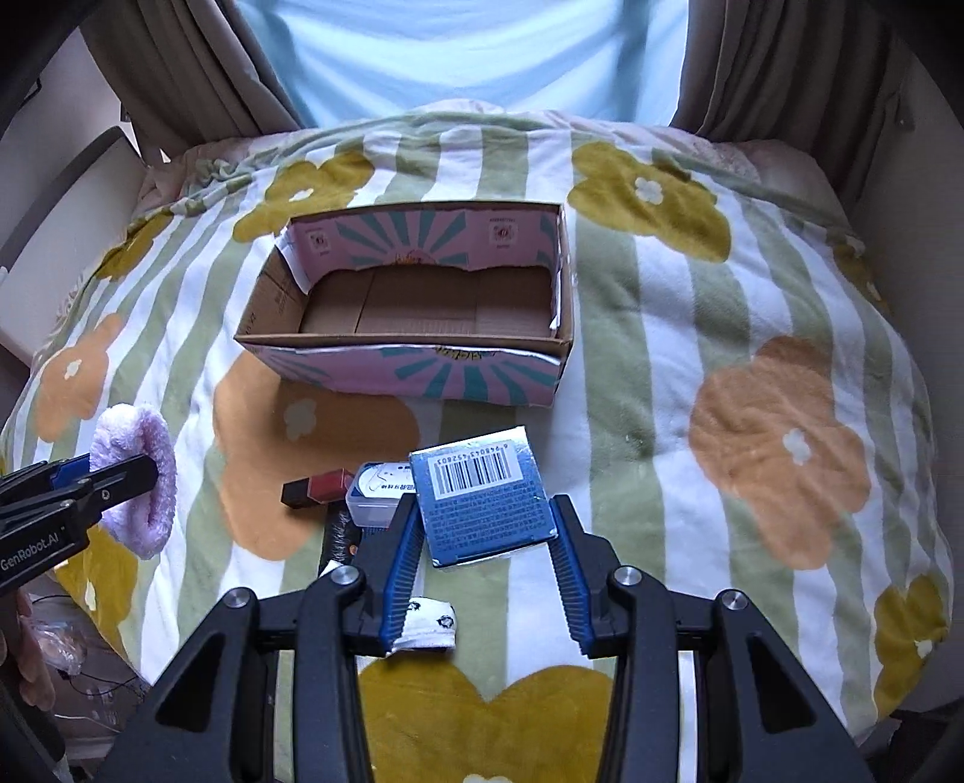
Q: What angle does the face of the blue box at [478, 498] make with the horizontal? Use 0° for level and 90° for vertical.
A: 5°
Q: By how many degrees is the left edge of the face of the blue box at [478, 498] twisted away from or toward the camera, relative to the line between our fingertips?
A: 4° away
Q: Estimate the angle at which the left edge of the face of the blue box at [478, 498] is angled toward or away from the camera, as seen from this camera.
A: 4° away
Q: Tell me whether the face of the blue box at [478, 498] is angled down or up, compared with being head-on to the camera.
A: up
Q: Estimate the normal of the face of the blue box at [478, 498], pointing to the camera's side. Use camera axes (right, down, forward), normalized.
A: [-0.06, -0.47, -0.88]
